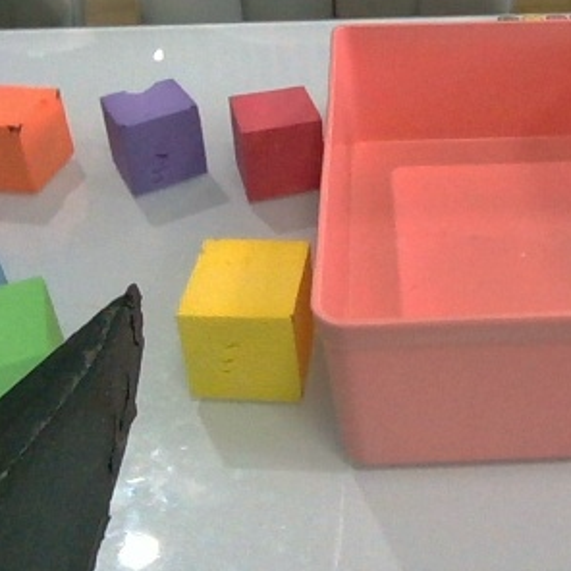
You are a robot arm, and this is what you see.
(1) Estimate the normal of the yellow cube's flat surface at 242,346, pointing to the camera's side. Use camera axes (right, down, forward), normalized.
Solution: (-0.16, 0.67, -0.72)
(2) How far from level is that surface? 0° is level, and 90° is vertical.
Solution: 90°.
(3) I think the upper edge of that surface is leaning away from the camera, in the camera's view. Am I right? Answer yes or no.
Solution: No.
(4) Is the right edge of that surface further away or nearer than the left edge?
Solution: Nearer.
